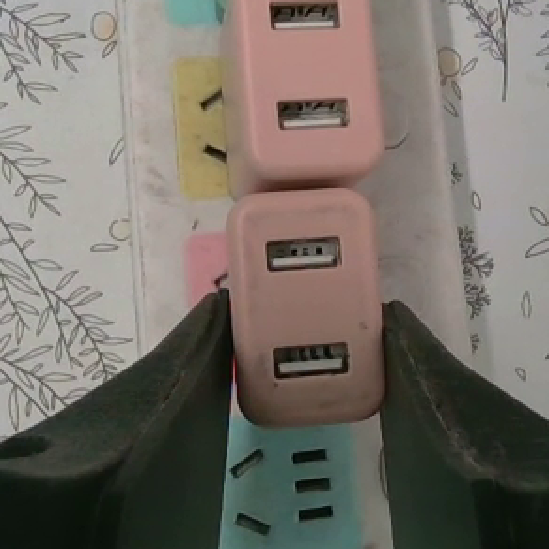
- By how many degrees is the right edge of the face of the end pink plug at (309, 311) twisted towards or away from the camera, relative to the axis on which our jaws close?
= 8° away
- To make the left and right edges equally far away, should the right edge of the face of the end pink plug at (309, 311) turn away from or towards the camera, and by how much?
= turn it 7° towards the camera
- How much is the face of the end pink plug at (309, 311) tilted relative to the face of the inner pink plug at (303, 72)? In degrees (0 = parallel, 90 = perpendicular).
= 1°
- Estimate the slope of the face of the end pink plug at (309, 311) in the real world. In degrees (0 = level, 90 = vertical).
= 2°
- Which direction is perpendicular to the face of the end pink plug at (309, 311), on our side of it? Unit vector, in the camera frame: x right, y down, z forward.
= x=0.08, y=-0.02, z=-1.00
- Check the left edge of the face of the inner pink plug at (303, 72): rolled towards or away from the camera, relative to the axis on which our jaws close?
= towards
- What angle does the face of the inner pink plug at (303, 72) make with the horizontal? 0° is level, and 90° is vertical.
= 2°
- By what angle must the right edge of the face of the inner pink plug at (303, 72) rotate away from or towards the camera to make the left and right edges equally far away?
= turn it 8° towards the camera
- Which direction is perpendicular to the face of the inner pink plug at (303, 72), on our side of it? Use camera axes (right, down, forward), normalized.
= x=0.10, y=-0.02, z=-1.00
